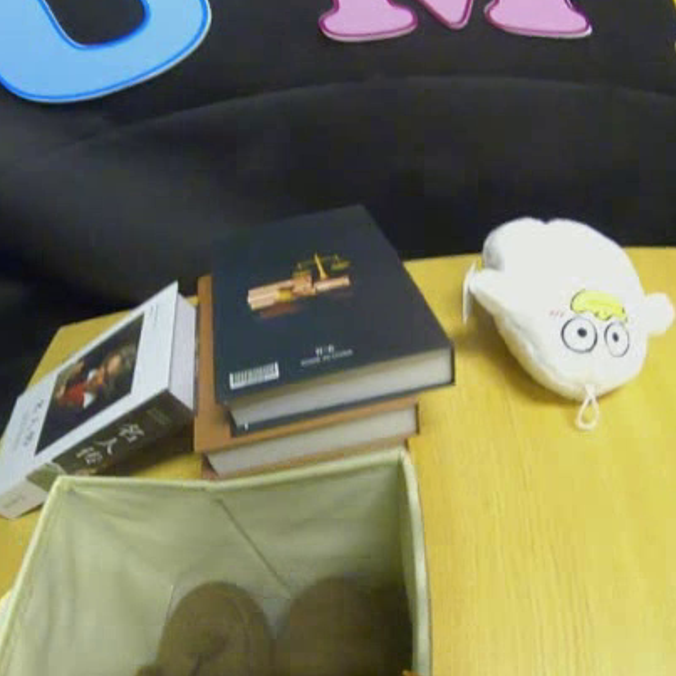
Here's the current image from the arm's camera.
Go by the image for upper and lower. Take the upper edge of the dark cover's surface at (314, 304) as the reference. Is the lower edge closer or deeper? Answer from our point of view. closer
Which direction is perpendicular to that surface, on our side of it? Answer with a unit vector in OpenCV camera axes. [-0.22, -0.76, -0.61]
